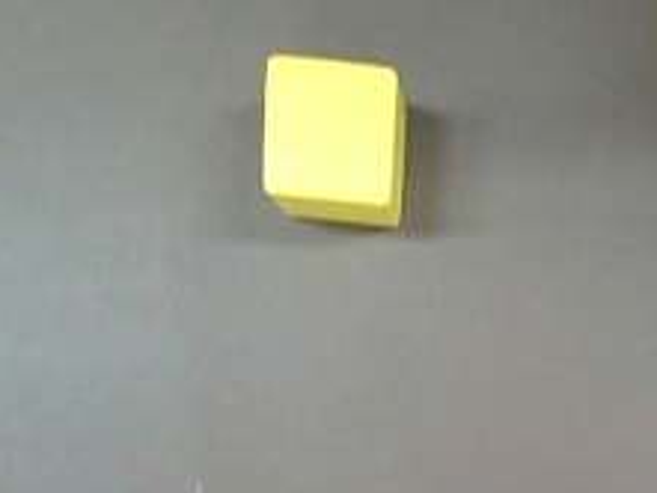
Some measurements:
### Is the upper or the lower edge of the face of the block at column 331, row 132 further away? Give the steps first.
Normal (right, down, forward): [-0.11, -0.17, -0.98]
Result: the upper edge

